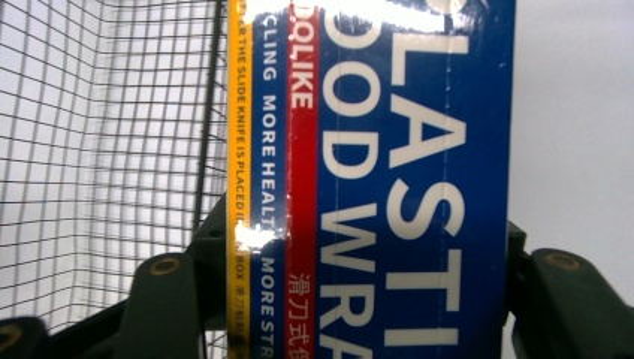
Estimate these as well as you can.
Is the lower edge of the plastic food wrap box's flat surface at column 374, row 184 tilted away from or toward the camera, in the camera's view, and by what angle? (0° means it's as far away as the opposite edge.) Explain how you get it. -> Normal (right, down, forward): (-0.01, 0.07, -1.00)
Result: away from the camera by 5 degrees
